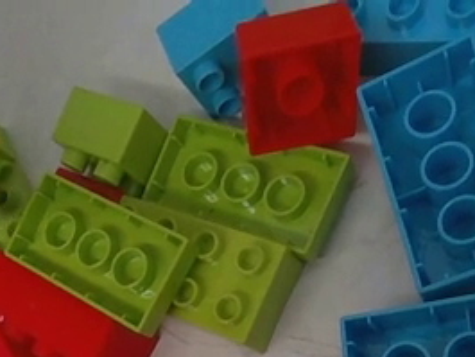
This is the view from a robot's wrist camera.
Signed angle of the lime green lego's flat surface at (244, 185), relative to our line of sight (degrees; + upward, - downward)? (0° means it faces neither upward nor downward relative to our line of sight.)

19

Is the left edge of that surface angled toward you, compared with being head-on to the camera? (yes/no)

no

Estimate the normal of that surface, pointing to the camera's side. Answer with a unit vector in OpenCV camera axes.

(-0.40, -0.31, -0.86)

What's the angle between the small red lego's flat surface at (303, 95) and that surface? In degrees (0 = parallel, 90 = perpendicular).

59 deg

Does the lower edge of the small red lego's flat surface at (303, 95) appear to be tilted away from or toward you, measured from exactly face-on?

away from me

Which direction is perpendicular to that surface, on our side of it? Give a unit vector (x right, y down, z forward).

(0.06, 0.56, -0.83)

